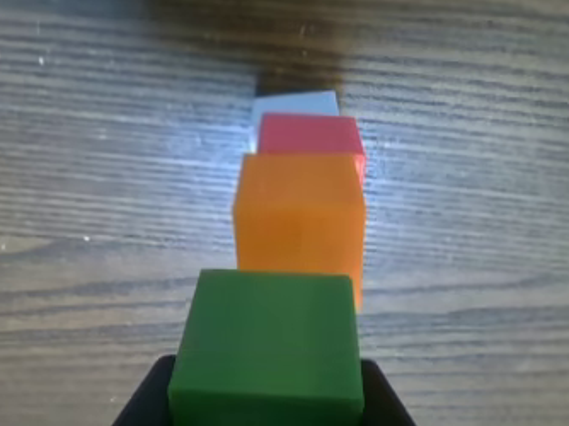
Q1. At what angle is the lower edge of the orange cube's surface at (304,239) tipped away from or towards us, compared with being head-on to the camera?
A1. Away by 29 degrees.

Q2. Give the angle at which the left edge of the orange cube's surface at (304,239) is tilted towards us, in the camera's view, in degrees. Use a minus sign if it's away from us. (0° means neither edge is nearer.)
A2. -2

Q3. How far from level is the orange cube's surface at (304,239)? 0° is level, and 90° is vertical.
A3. 3 degrees.

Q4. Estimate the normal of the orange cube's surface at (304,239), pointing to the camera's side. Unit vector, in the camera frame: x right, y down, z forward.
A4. x=-0.06, y=0.45, z=-0.89

